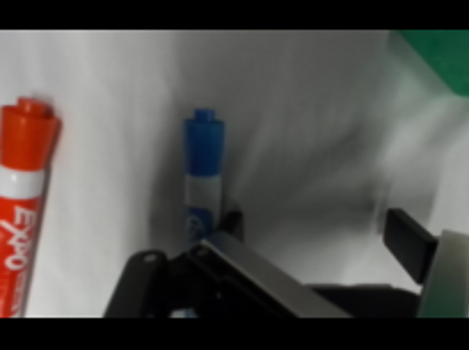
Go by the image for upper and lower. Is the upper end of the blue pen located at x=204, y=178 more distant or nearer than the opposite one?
nearer
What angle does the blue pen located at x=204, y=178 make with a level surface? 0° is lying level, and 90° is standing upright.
1 deg
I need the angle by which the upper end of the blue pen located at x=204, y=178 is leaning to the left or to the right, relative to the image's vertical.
1 deg right
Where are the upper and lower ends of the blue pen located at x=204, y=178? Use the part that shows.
x=204, y=110 and x=203, y=245
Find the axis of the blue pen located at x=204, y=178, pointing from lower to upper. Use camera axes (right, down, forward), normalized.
x=0.04, y=-0.97, z=-0.26
